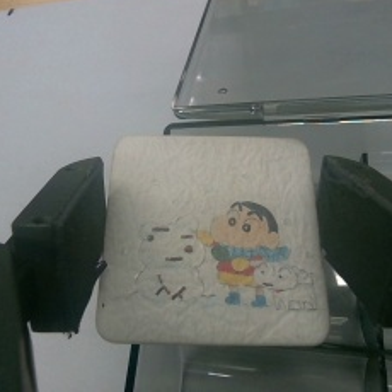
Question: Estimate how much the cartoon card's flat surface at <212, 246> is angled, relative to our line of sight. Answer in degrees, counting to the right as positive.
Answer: 4

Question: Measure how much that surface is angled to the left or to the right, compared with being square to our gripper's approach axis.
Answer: 1° left

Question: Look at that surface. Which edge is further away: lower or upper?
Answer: upper

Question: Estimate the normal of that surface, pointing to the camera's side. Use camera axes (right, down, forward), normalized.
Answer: [0.02, -0.37, -0.93]

